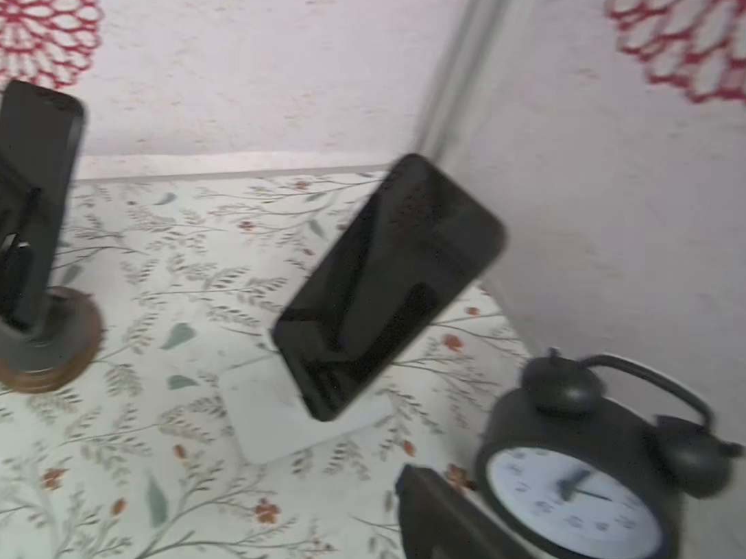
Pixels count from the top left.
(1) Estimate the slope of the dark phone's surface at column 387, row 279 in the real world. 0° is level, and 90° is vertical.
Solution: 65 degrees
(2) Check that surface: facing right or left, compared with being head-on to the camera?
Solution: Left
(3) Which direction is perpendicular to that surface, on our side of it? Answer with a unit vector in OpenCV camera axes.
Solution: (-0.61, -0.06, -0.79)
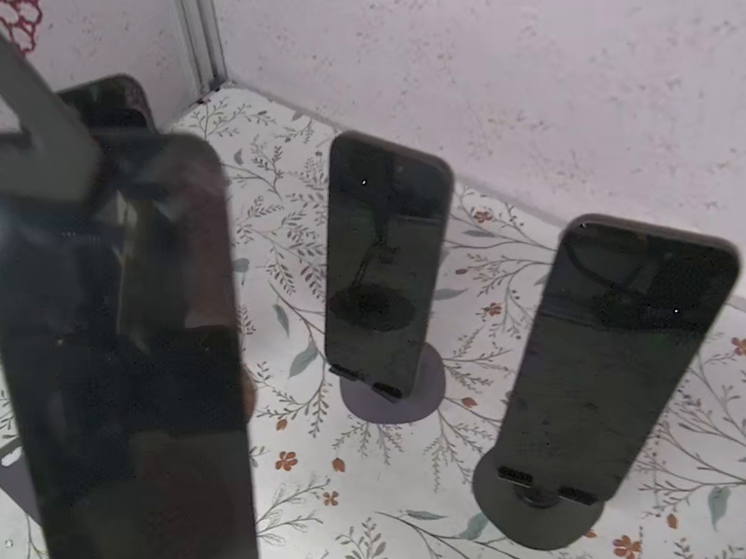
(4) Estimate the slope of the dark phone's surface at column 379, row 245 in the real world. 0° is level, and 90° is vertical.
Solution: 80 degrees
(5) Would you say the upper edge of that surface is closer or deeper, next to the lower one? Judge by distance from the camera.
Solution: Closer
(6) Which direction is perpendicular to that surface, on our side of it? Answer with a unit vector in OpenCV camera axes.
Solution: (-0.48, 0.45, -0.76)
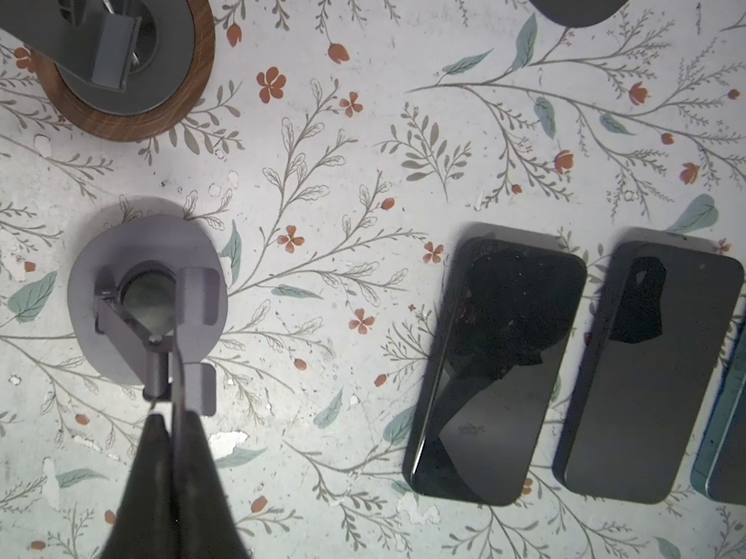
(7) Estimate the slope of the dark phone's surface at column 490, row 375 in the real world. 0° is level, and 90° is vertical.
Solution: 2 degrees
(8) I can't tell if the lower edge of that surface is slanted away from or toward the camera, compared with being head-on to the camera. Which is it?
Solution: Away
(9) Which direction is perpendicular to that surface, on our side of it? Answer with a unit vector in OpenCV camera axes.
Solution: (0.48, 0.27, -0.83)
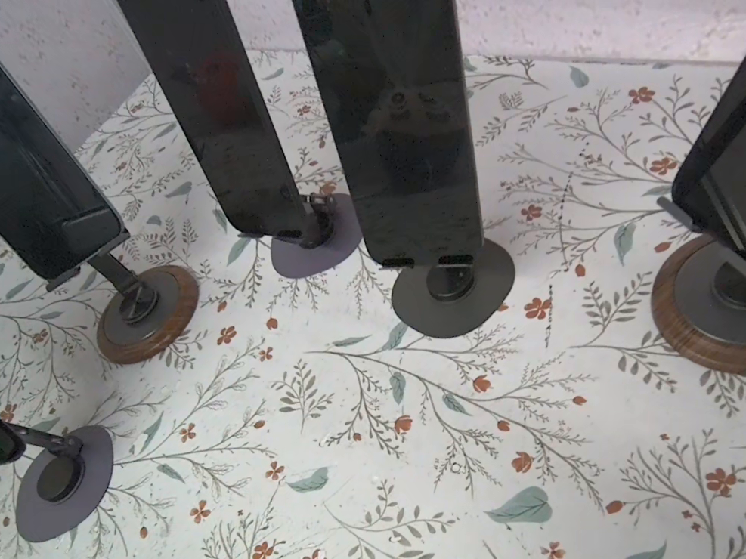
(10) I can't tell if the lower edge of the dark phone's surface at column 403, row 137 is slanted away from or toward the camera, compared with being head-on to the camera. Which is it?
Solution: Away
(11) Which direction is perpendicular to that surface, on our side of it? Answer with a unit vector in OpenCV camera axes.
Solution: (-0.34, 0.58, -0.74)
